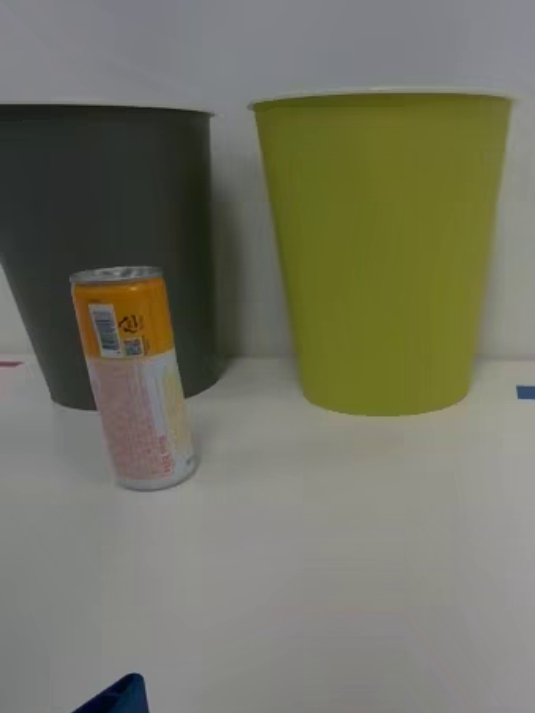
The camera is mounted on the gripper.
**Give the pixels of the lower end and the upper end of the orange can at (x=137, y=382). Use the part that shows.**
(x=156, y=488) and (x=116, y=267)

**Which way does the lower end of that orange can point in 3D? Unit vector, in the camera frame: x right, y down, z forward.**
[0.06, 0.96, 0.27]

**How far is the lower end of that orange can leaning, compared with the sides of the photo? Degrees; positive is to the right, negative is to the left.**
10

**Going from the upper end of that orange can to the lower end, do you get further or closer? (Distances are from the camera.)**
Further

